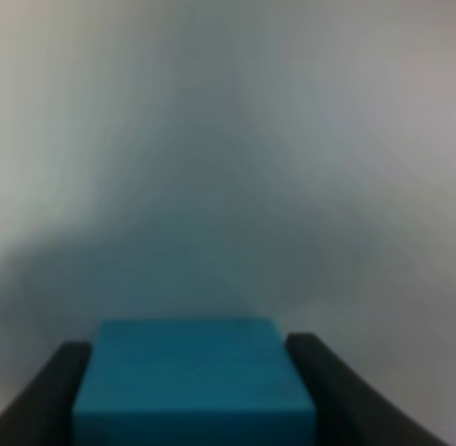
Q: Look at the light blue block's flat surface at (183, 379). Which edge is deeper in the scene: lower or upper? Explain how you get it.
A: Normal (right, down, forward): x=0.03, y=-0.96, z=-0.27
Result: the upper edge
